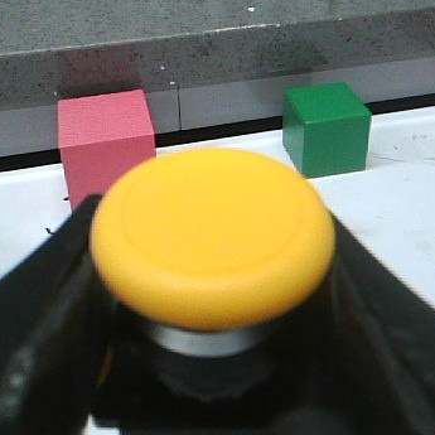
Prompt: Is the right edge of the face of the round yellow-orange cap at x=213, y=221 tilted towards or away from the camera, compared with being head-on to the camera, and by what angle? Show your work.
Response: Normal (right, down, forward): x=0.00, y=-0.75, z=-0.66
Result: 0 deg

